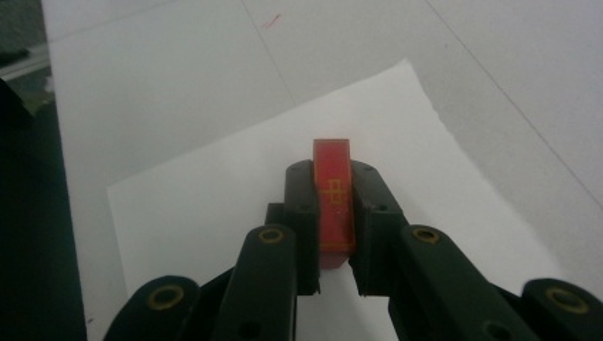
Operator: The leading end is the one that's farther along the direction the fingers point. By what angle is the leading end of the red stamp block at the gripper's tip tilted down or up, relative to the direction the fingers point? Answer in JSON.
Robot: {"direction": "up", "degrees": 44}
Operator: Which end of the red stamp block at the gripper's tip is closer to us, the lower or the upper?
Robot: lower
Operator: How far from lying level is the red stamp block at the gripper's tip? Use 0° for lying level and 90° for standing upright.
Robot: 6°
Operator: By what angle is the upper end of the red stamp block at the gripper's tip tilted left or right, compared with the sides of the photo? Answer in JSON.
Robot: {"direction": "left", "degrees": 2}
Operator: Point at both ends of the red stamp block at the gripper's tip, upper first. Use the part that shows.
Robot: (332, 139) and (337, 267)
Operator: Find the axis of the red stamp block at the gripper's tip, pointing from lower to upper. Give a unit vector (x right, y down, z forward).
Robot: [0.01, -0.88, 0.48]
